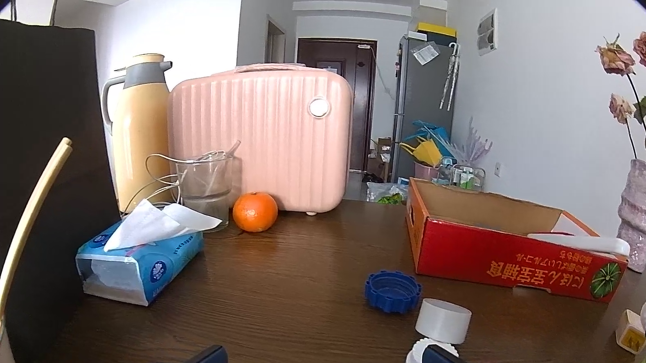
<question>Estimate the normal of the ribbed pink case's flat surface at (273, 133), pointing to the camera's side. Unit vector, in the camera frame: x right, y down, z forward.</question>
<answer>x=-0.06, y=0.23, z=-0.97</answer>
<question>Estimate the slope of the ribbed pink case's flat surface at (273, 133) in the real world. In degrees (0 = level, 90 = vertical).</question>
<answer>89°</answer>
